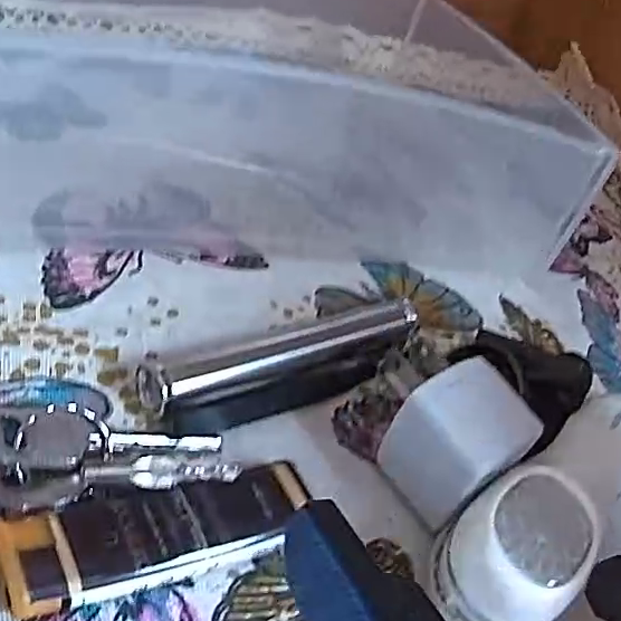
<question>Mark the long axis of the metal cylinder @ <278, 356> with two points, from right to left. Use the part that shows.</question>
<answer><416, 313> and <137, 396></answer>
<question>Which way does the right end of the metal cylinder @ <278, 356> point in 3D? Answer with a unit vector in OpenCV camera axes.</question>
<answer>(0.75, -0.19, 0.63)</answer>
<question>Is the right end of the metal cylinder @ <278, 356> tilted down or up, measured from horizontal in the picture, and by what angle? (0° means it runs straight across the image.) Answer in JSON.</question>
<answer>{"direction": "up", "degrees": 16}</answer>
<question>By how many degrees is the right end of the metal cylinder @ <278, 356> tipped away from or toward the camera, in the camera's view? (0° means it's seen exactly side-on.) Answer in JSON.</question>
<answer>{"direction": "away", "degrees": 38}</answer>
